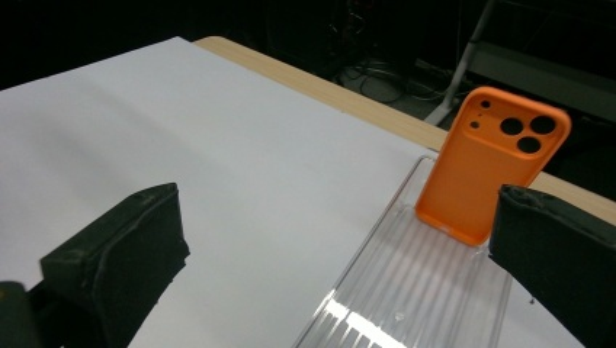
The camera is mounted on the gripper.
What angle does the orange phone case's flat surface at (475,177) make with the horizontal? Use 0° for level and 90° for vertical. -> 84 degrees
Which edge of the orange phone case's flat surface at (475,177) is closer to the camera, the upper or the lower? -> Upper
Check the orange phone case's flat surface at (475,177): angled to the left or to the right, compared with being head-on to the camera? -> Left
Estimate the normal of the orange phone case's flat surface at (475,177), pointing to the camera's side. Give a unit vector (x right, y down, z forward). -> (-0.55, 0.48, -0.68)
